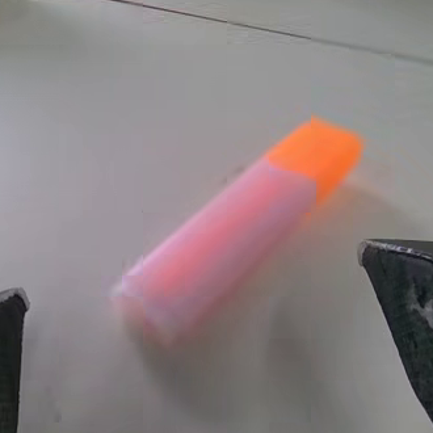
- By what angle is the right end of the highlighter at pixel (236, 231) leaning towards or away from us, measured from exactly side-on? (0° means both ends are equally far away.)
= 40° away
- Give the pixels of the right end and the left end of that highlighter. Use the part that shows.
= (349, 127) and (133, 325)
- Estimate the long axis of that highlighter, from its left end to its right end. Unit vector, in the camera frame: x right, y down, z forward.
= x=0.61, y=-0.53, z=0.59
